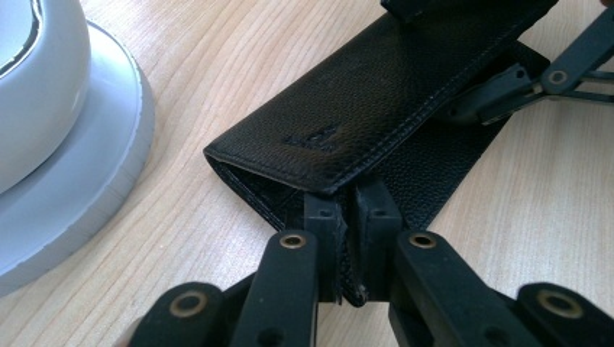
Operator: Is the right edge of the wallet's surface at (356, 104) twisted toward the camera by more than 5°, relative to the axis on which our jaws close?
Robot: Yes.
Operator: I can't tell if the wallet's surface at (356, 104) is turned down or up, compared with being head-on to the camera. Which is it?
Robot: Up.
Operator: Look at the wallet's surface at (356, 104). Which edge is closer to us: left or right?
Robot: The right edge.
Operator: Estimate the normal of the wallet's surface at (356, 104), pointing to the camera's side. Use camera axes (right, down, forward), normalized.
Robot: (-0.30, -0.69, -0.66)
